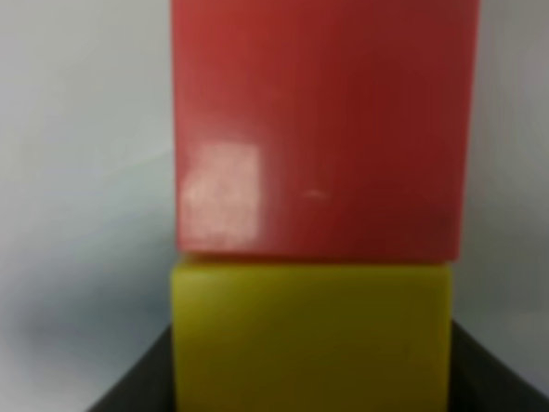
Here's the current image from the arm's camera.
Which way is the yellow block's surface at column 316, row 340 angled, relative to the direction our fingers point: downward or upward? upward
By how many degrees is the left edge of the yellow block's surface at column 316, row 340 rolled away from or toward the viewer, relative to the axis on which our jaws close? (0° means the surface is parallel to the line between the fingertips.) away from the viewer by 2 degrees
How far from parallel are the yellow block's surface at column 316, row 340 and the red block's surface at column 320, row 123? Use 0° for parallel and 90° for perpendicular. 1 degree
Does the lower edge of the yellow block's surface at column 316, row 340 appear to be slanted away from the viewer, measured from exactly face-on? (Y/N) Y
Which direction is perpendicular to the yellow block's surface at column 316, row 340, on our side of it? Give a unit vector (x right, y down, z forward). x=-0.04, y=0.16, z=-0.99
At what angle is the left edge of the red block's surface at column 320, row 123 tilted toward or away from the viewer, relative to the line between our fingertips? away from the viewer by 2 degrees
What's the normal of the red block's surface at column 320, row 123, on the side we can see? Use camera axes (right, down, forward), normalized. x=-0.04, y=0.18, z=-0.98
